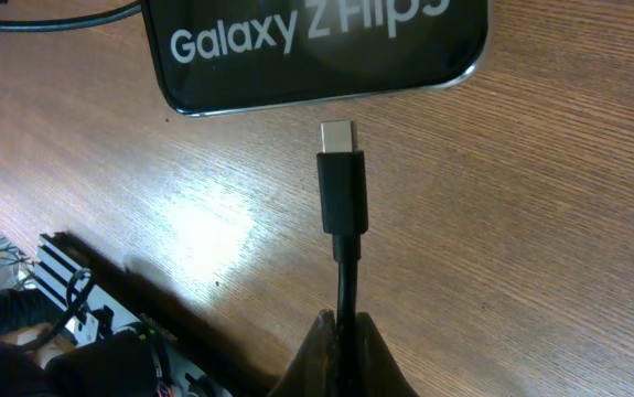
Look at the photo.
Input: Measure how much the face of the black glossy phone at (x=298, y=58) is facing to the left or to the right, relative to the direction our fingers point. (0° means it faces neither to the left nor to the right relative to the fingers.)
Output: left by 15°
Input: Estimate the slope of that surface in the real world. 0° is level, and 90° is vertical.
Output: 16°
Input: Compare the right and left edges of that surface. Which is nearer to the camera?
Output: right
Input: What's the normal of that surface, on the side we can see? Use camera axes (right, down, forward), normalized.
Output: (-0.35, 0.27, -0.89)
